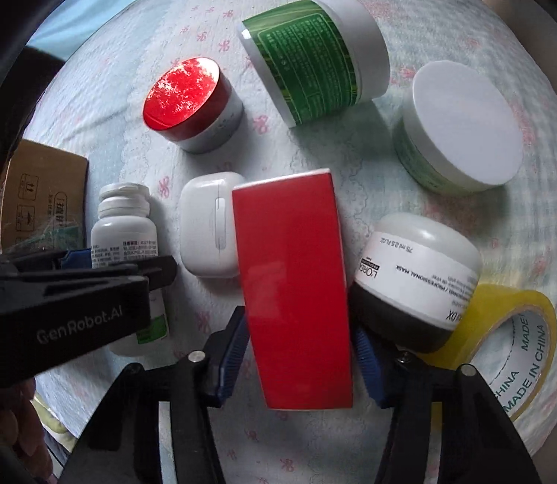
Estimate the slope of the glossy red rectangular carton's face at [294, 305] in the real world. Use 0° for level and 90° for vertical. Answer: 3°
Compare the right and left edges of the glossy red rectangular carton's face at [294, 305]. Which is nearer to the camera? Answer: right
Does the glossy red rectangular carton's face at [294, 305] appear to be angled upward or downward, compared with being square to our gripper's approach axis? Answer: up
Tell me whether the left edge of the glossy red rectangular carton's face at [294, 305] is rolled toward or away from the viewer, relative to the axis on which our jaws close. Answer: away
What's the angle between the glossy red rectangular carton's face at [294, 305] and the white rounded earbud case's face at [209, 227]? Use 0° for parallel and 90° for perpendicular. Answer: 3°
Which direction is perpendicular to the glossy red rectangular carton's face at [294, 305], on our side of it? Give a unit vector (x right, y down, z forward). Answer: x=-0.24, y=0.03, z=-0.97
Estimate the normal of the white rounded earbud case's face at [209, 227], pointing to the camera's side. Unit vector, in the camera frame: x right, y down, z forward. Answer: x=-0.22, y=-0.01, z=-0.98
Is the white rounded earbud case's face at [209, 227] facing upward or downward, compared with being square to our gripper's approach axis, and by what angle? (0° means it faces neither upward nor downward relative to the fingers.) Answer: up by 12°
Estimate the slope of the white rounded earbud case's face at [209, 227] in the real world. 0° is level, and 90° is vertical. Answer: 1°
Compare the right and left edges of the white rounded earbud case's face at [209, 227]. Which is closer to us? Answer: right
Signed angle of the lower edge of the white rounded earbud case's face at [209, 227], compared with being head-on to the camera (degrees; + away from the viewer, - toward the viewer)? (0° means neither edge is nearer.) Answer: -5
